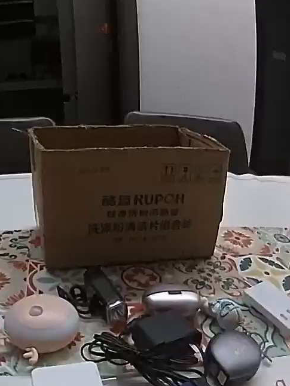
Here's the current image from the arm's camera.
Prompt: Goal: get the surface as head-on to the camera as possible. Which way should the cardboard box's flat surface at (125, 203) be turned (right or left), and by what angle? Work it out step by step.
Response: Normal (right, down, forward): [0.31, 0.38, -0.87]
Result: turn it 17° left

